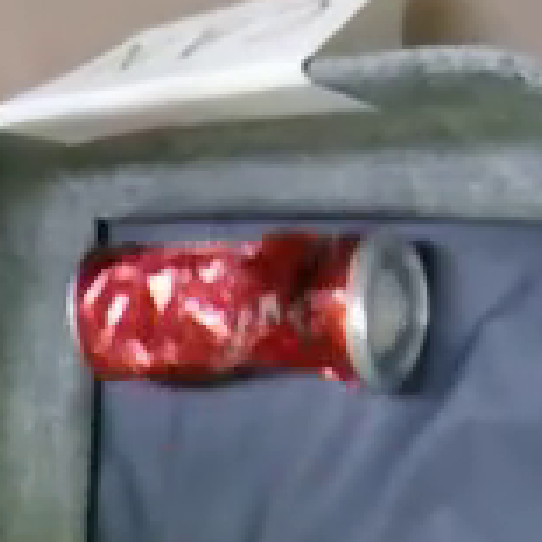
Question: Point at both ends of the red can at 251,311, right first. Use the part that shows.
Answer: 428,304 and 71,322

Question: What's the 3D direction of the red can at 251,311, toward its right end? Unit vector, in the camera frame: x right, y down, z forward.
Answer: (0.84, -0.08, -0.54)

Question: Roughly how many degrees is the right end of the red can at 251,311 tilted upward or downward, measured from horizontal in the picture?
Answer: 3° upward

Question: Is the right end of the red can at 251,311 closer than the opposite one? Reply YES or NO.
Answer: YES

